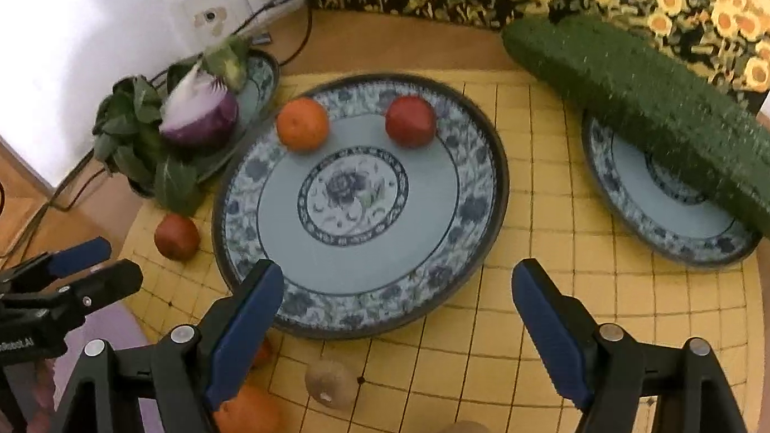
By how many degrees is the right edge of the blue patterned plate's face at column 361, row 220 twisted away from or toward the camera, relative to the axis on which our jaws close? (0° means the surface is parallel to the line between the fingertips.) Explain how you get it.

Normal (right, down, forward): x=-0.24, y=-0.46, z=-0.85
Line between the fingertips: x=1.00, y=0.01, z=-0.04
Result: 12 degrees toward

